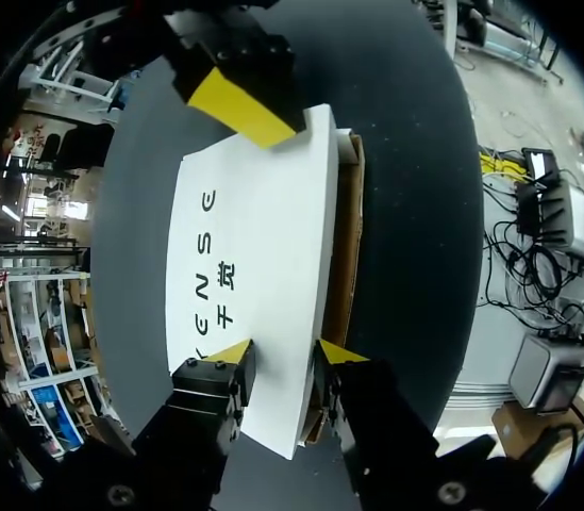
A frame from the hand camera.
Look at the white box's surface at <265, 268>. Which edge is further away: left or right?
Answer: Left
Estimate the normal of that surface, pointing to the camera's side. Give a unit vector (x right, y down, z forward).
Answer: [-0.52, -0.02, -0.85]
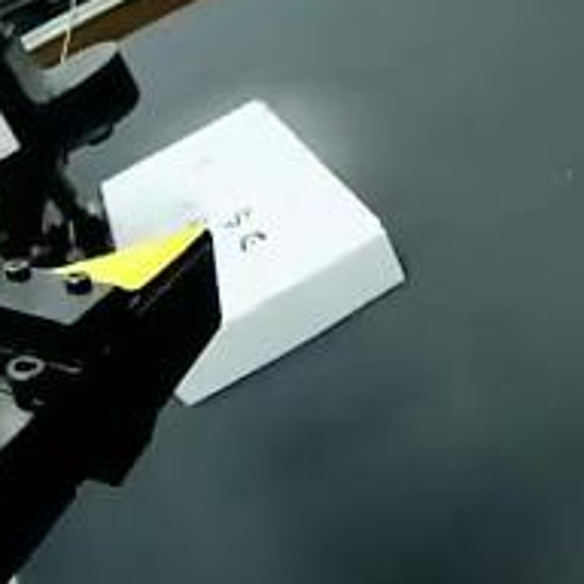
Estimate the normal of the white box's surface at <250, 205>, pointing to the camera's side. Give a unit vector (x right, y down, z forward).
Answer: [-0.36, -0.67, -0.65]
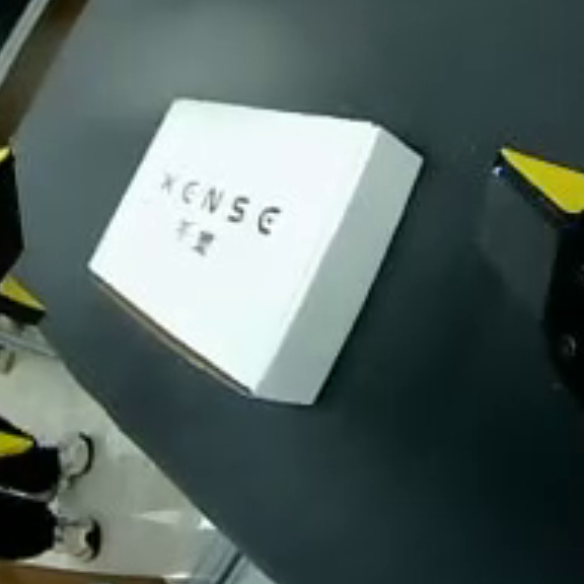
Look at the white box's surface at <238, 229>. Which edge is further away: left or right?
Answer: Left
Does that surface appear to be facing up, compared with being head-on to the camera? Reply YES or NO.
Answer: YES
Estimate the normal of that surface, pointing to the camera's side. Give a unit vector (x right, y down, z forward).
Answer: [-0.64, -0.29, -0.71]
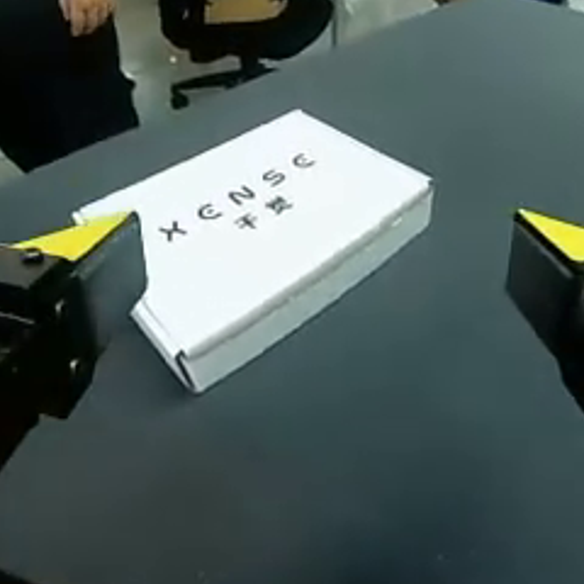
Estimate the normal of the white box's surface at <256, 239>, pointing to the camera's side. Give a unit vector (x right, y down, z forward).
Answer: [-0.06, -0.63, -0.78]
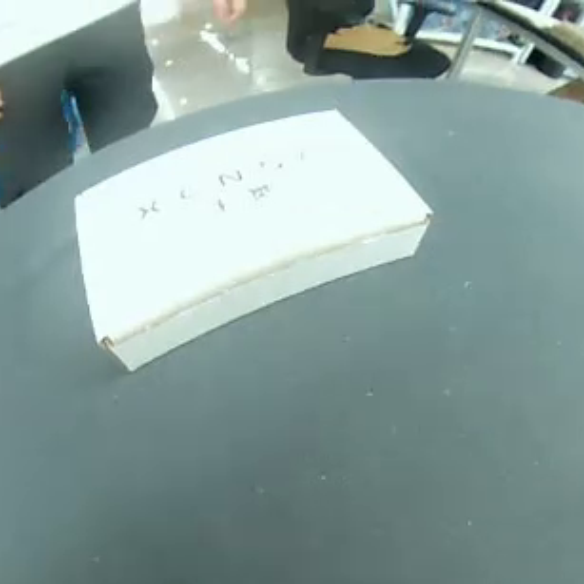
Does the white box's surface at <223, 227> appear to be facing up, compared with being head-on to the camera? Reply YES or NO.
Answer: YES
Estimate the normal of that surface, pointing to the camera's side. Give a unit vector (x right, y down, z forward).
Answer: [0.00, -0.55, -0.83]
